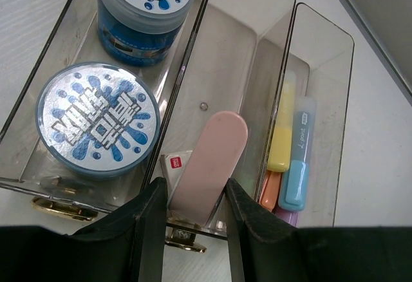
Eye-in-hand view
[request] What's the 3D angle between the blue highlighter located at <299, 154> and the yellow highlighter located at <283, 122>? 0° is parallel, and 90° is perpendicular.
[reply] 7°
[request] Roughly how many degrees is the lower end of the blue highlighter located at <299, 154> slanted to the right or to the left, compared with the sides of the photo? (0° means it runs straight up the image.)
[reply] 8° left
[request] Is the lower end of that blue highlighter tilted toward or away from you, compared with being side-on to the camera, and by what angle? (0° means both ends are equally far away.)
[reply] 24° toward
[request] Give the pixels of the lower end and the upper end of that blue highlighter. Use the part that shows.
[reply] <291, 211> and <307, 96>
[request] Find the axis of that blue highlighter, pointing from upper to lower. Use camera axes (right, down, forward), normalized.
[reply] x=-0.25, y=0.89, z=-0.38
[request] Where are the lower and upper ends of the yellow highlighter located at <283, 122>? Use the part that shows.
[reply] <277, 171> and <290, 71>
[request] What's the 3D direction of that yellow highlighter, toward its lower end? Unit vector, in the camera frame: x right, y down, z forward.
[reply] x=-0.25, y=0.83, z=-0.49
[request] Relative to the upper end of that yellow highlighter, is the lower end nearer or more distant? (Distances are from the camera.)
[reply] nearer
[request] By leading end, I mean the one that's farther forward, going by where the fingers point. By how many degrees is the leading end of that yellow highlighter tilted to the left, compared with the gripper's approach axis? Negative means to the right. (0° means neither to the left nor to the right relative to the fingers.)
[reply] -15
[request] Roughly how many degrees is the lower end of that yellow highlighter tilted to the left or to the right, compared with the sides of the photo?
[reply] 8° left
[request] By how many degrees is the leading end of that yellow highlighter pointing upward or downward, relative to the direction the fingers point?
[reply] 11° up
